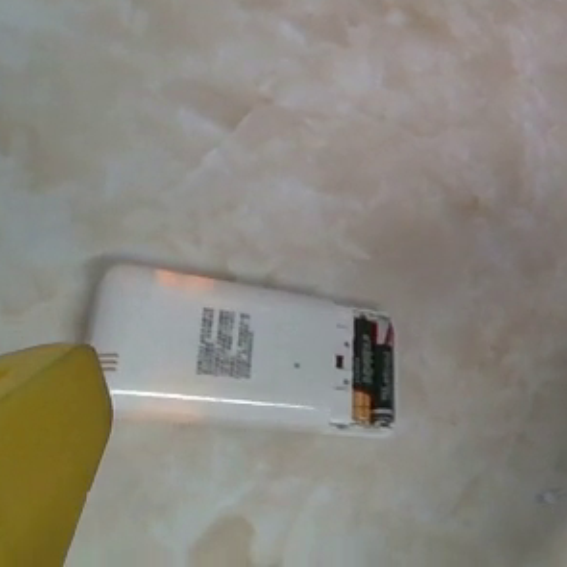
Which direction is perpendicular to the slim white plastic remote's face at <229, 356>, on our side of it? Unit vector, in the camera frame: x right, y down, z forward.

[0.39, -0.35, -0.85]

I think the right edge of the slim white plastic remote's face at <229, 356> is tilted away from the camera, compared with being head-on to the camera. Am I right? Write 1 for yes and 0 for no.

1

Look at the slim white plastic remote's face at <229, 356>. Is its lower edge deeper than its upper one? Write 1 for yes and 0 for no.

0

